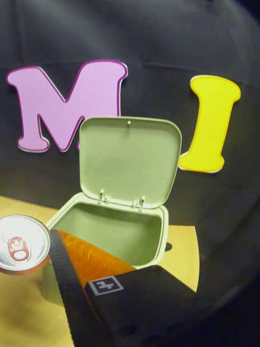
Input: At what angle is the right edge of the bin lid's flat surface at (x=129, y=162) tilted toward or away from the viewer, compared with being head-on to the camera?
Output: toward the viewer by 7°
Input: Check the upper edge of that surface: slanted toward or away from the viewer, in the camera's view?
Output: toward the viewer
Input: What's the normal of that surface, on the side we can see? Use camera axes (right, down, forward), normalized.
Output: [-0.12, 0.45, -0.89]
